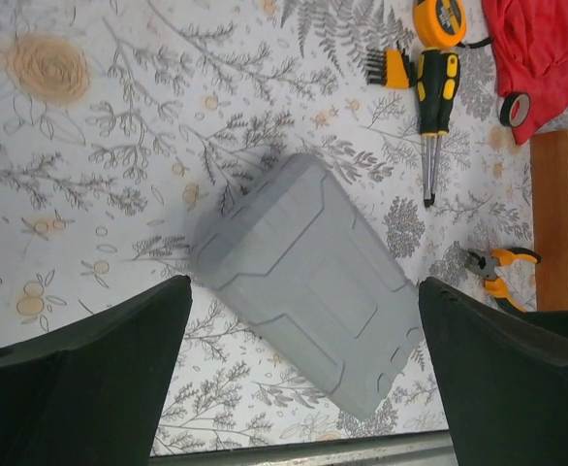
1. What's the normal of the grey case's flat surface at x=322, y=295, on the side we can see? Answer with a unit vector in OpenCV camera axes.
(0.47, 0.03, -0.88)
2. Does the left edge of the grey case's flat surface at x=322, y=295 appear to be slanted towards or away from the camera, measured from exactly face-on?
Towards the camera
